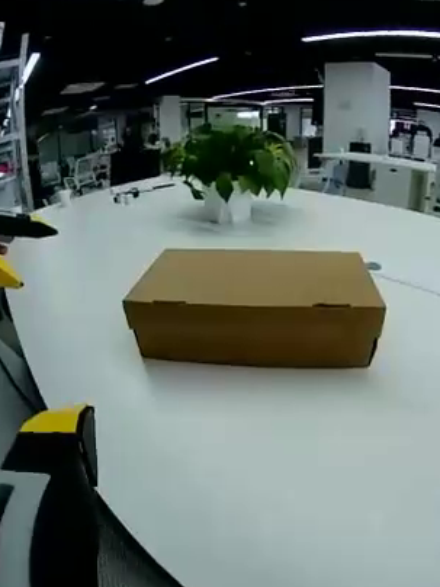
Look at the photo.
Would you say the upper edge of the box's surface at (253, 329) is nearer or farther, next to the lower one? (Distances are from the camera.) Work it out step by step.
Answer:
Normal (right, down, forward): x=-0.19, y=0.54, z=-0.82
Result: Nearer
